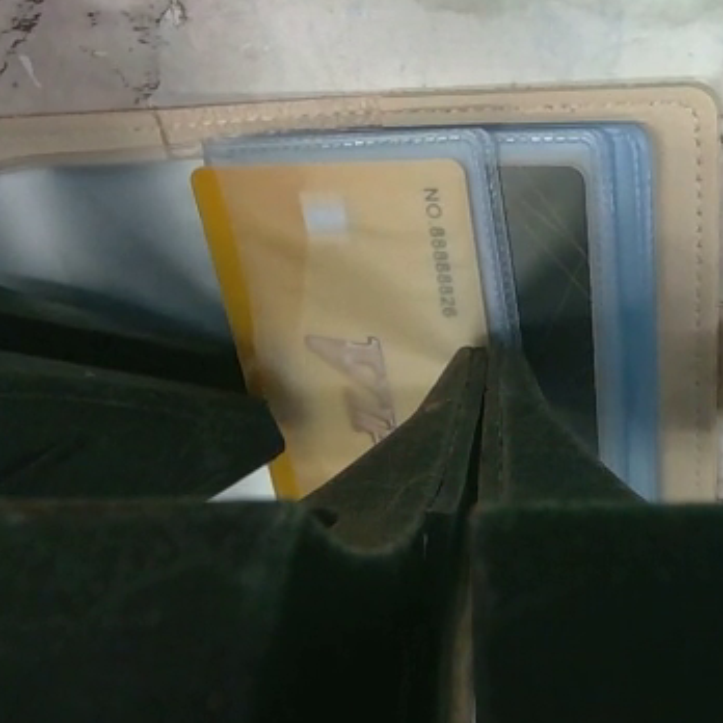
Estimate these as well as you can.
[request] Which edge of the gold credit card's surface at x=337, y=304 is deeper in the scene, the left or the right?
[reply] left
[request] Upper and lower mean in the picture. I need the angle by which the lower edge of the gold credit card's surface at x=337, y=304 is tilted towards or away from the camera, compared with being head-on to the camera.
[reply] 28 degrees away
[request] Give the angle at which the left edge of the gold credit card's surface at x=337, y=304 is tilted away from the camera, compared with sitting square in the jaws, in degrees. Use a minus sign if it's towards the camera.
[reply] 13
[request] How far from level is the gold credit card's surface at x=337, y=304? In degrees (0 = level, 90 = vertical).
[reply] 1 degree
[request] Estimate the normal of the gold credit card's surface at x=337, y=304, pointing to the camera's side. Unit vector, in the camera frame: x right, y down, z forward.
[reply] [-0.39, 0.49, -0.78]
